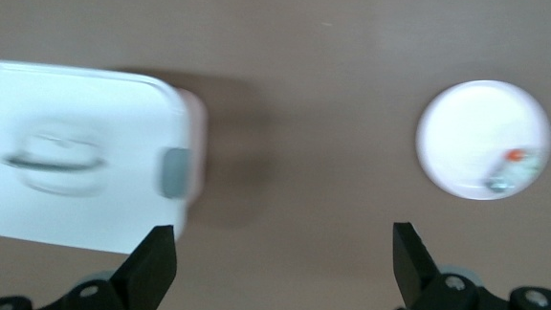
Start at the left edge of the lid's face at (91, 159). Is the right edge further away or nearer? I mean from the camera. nearer
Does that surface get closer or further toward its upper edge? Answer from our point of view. closer
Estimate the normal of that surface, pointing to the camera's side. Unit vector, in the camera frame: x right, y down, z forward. (-0.20, 0.23, -0.95)
